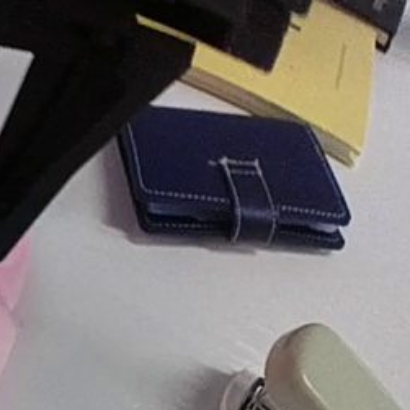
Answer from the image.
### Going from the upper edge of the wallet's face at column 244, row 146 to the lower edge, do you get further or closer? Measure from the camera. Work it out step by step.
Normal (right, down, forward): (0.26, -0.67, -0.69)
Result: closer

